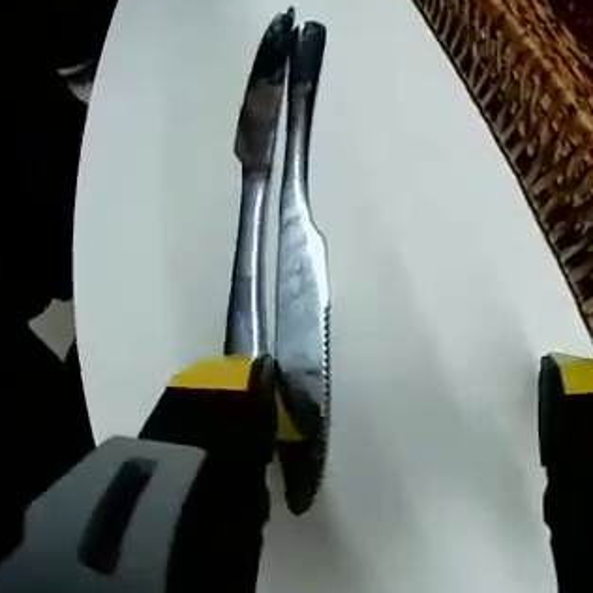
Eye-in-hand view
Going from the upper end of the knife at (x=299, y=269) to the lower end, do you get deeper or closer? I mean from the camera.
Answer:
closer
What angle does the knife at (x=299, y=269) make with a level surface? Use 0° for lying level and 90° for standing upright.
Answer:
0 degrees
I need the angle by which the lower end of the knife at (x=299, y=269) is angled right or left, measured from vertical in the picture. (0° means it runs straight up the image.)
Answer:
2 degrees right
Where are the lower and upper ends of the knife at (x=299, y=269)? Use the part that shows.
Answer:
(x=320, y=512) and (x=305, y=21)
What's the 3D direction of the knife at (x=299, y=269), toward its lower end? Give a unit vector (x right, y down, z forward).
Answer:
(0.02, 0.97, -0.23)
